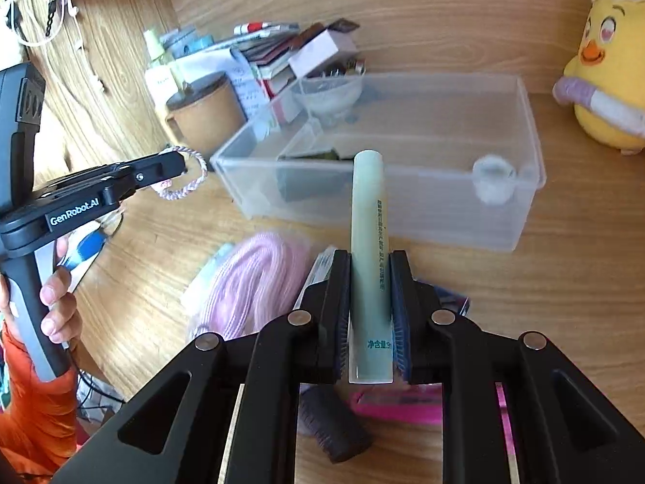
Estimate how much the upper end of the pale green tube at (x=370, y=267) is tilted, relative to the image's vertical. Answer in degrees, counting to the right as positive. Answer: -1
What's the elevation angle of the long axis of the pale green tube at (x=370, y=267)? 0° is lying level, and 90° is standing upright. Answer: 10°
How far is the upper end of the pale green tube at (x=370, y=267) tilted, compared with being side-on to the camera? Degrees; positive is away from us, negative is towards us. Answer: 27
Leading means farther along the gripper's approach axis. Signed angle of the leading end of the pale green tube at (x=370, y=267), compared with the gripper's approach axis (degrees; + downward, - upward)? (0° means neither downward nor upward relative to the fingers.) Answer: -37
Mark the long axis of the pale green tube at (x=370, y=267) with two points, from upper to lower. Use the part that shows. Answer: (x=368, y=150) and (x=371, y=383)
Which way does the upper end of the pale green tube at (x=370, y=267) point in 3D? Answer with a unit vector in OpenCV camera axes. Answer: (0.07, -0.89, 0.46)
